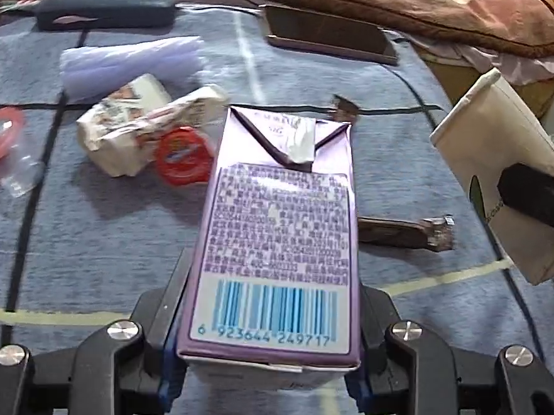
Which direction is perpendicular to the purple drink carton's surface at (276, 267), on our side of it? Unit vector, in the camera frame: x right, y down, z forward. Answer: [0.07, -0.51, -0.86]
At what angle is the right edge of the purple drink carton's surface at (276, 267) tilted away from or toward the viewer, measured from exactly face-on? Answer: 4 deg away from the viewer
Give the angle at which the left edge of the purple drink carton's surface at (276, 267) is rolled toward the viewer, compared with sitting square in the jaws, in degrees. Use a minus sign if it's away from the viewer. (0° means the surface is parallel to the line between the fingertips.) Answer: 1
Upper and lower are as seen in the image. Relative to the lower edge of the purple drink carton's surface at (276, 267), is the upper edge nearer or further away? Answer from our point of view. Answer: further away
